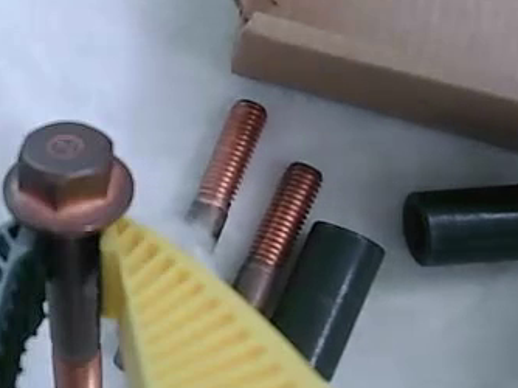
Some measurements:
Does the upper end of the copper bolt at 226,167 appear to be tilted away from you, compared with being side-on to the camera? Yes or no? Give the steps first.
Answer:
Ends: upper 254,102; lower 199,233
Axis, lower to upper (right, down, forward): [0.37, -0.91, 0.20]
Result: Yes
